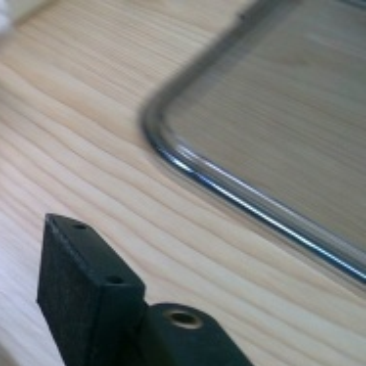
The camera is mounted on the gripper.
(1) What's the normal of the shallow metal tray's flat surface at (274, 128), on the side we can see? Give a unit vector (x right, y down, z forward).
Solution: [0.43, -0.63, -0.65]
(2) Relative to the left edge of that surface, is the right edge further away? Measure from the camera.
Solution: Yes.
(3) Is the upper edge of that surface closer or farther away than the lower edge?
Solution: Farther away.
